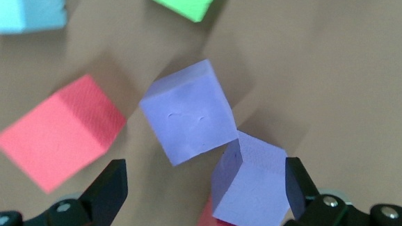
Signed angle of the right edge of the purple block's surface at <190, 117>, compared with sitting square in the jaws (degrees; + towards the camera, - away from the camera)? -3
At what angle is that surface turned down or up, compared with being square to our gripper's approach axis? Down by 7 degrees
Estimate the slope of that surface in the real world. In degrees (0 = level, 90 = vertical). 1 degree
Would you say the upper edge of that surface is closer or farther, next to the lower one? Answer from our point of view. Closer
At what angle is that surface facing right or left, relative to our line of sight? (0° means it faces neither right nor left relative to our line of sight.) Left by 3 degrees
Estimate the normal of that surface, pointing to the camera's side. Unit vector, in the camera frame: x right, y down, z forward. [-0.01, 0.40, -0.92]
